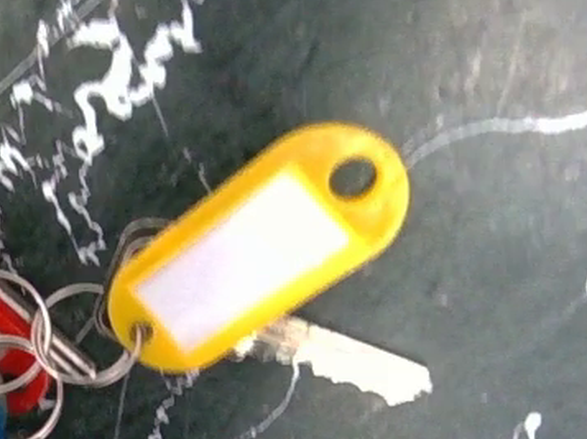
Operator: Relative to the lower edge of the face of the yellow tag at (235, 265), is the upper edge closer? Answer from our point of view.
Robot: yes
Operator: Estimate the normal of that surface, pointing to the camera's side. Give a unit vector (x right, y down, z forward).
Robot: (0.02, 0.22, -0.98)
